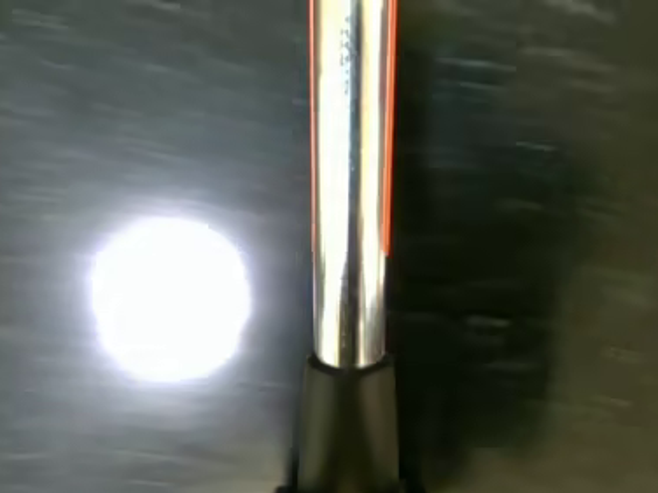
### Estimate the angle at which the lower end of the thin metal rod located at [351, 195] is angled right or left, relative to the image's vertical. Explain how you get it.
Ends: lower [349, 368]; upper [354, 0]
Result: Left by 1 degree

